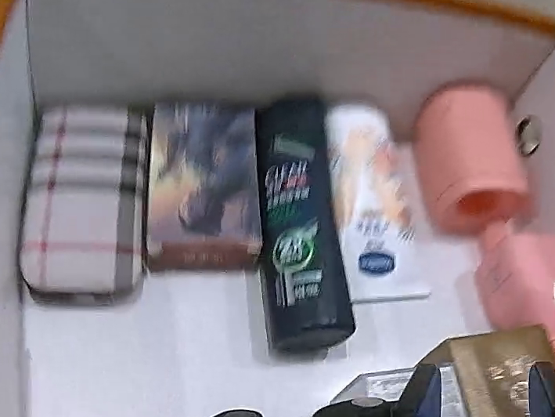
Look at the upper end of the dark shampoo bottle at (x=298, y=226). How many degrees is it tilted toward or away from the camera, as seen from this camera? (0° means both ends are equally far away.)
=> Away by 30 degrees
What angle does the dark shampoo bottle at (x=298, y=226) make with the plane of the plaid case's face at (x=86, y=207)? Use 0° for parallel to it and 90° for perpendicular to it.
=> 0 degrees
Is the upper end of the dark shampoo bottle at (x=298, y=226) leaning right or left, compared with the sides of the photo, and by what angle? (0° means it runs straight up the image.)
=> Left by 7 degrees
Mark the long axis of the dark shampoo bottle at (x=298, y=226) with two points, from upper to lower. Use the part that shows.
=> (x=285, y=98) and (x=317, y=354)
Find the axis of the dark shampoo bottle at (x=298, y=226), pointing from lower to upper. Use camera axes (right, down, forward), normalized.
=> x=-0.09, y=-0.86, z=0.50
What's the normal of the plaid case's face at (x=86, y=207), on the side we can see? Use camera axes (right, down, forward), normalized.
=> x=0.24, y=-0.51, z=-0.83
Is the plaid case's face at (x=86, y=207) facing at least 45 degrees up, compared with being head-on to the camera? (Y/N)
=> N
